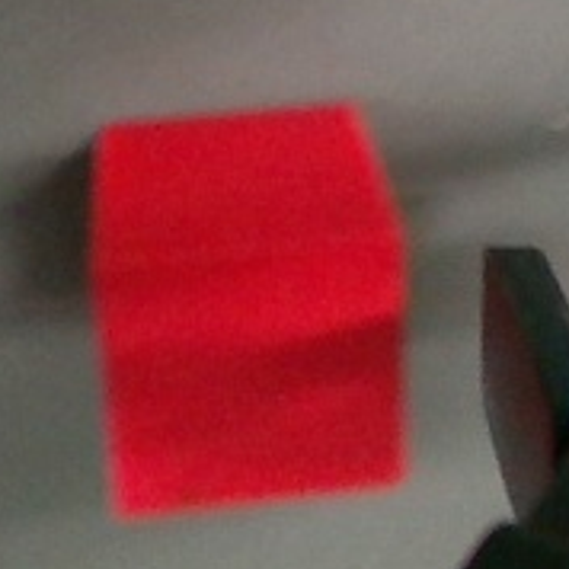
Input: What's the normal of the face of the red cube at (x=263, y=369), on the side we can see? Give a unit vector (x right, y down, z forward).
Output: x=0.14, y=0.50, z=-0.85
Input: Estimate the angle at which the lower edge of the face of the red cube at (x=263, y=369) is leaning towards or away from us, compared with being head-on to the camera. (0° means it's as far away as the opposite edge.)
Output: 34° away from us
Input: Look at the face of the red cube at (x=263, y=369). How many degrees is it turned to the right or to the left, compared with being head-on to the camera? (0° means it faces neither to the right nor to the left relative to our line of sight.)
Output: 8° to the right
